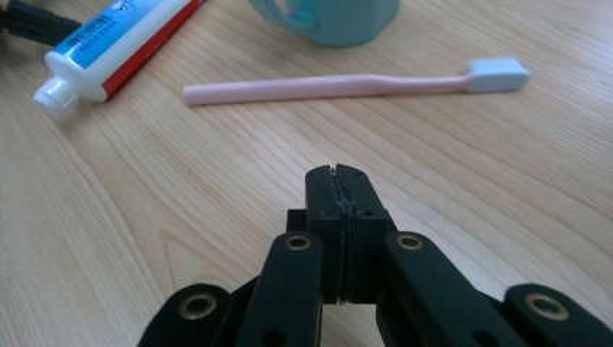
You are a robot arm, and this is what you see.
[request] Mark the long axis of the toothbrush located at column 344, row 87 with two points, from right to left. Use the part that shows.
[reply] column 528, row 80 and column 183, row 94
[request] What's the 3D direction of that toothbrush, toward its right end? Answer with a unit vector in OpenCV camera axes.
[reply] [0.99, 0.00, -0.17]
